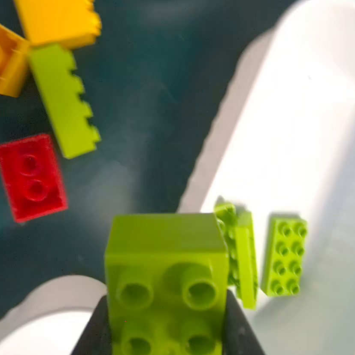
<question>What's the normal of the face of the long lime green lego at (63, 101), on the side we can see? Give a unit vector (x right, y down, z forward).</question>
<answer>[0.29, 0.23, -0.93]</answer>
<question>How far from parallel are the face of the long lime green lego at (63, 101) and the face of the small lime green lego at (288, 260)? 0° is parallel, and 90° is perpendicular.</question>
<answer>3°</answer>
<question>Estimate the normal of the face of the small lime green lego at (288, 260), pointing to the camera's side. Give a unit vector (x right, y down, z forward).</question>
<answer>[0.28, 0.19, -0.94]</answer>
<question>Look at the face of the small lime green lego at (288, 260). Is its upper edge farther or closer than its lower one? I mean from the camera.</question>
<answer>closer</answer>
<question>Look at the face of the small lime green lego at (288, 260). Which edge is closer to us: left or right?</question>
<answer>the left edge</answer>
